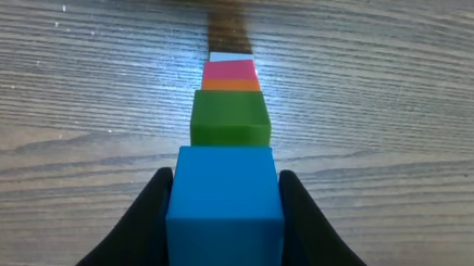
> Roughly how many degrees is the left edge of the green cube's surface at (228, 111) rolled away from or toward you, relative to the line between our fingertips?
1° away
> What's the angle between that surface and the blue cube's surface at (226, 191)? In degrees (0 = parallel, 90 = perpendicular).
3°
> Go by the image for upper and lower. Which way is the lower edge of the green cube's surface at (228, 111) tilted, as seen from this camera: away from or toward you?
toward
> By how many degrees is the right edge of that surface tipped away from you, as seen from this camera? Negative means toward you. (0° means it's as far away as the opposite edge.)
1
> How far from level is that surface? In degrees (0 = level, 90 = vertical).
85°
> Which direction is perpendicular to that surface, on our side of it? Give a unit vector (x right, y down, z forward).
x=0.02, y=-0.83, z=-0.56
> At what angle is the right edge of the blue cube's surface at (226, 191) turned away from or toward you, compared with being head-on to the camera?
1° away
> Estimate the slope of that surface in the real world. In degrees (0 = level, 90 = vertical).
82°
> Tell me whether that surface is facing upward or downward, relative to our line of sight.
up
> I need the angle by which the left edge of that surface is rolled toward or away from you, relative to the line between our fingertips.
1° away
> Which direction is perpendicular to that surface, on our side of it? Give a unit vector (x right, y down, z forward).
x=0.02, y=-0.79, z=-0.61
